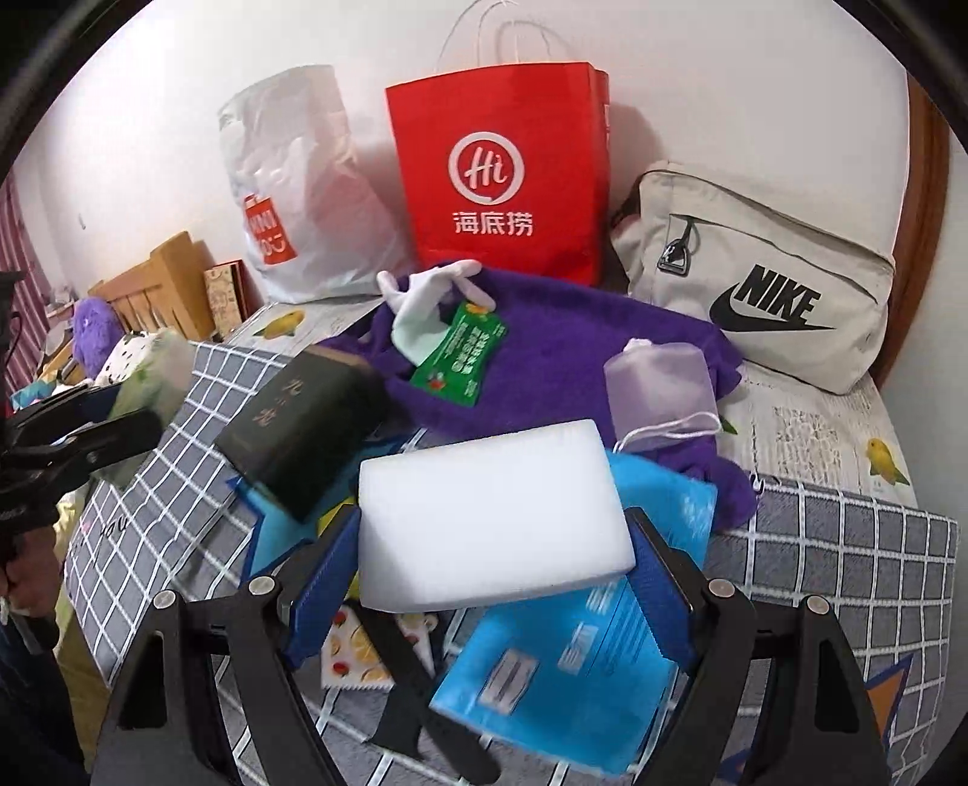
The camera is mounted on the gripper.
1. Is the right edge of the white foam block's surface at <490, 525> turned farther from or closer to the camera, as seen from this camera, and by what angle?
Closer by 7 degrees
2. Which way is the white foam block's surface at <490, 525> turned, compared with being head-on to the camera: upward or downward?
Up
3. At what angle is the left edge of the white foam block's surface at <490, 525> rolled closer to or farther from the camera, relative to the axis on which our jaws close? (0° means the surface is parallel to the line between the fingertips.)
Farther by 7 degrees
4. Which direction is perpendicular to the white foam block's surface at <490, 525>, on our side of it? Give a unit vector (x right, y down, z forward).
[-0.13, -0.56, -0.82]
